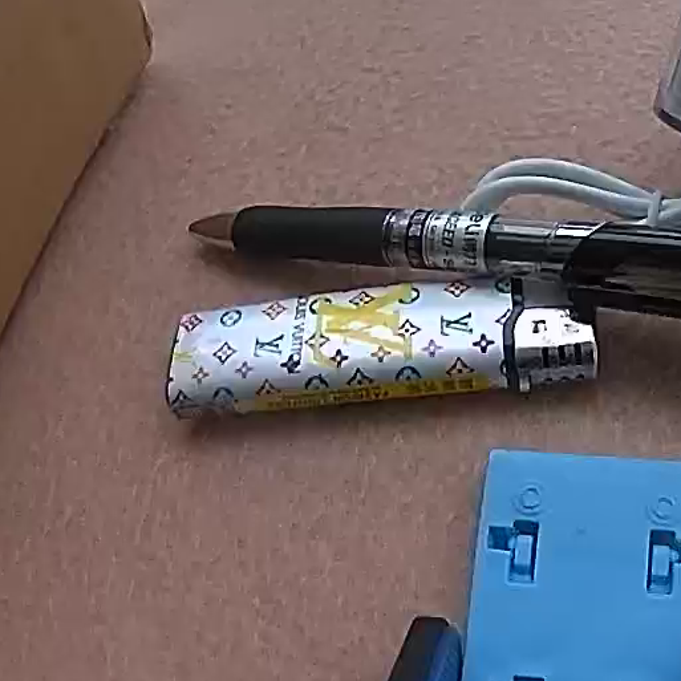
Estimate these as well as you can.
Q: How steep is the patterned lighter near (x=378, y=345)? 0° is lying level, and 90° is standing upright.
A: 1°.
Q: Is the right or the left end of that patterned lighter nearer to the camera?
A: The right end.
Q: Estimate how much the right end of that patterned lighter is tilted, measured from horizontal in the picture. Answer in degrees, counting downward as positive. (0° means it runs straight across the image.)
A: -5
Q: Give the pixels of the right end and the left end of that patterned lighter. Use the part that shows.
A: (x=594, y=328) and (x=165, y=367)
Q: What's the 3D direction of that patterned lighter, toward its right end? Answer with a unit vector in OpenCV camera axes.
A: [0.96, -0.09, -0.25]
